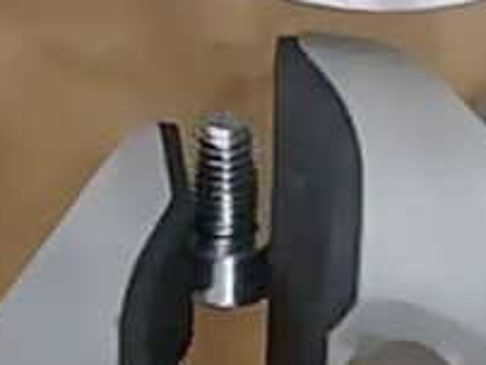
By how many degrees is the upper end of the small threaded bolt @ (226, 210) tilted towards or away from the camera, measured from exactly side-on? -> 6 deg away
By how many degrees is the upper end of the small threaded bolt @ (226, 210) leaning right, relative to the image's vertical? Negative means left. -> -3
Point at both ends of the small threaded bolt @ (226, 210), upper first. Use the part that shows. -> (220, 111) and (231, 311)
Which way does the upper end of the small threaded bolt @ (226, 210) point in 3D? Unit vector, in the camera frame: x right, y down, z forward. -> x=-0.06, y=-0.99, z=0.12
